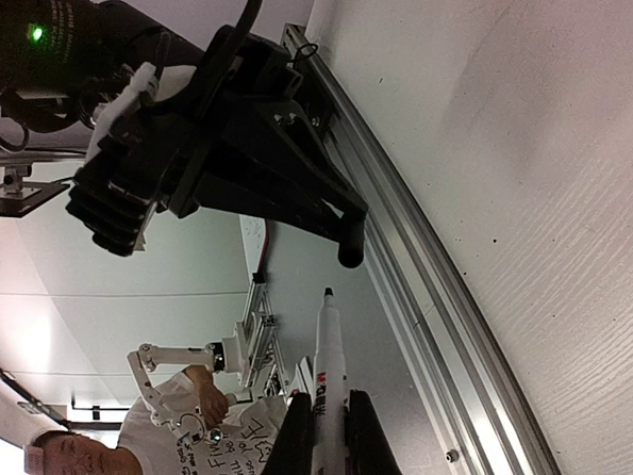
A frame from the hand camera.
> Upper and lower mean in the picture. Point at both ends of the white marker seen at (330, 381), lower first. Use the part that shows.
(331, 474) and (329, 289)
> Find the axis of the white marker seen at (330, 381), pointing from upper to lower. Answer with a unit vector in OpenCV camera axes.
[-0.03, 0.41, -0.91]
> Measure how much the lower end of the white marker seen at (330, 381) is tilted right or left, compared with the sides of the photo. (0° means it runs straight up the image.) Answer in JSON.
{"direction": "none", "degrees": 0}
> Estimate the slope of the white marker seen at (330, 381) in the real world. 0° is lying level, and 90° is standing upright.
22 degrees
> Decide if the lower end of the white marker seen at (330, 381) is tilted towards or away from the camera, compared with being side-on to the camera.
Towards
